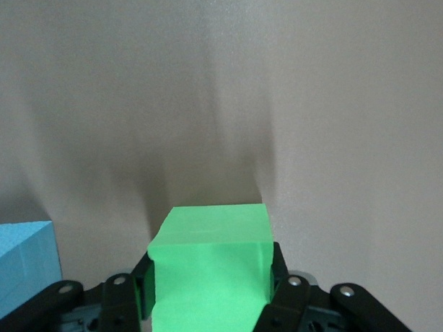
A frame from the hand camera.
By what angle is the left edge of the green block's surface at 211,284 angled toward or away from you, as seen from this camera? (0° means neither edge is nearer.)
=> 4 degrees away
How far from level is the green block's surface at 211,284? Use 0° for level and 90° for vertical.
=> 5 degrees
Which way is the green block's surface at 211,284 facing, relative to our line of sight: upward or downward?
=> down
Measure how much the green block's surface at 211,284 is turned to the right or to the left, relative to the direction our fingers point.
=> 0 degrees
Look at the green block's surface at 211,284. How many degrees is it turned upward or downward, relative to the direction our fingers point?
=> 3 degrees down
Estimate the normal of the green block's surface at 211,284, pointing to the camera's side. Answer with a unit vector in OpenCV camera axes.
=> [-0.04, 0.15, -0.99]
